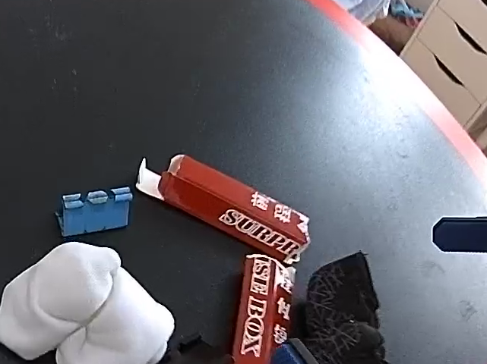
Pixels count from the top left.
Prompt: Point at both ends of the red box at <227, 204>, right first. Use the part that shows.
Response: <306, 248> and <146, 163>

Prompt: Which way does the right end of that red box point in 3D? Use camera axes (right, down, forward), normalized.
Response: (0.87, 0.46, 0.16)

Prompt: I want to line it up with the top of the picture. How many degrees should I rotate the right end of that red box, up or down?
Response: Turn it up by 28 deg.

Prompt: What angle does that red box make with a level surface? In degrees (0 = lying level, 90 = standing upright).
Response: 2 deg.

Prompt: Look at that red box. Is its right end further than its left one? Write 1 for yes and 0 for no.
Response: 1

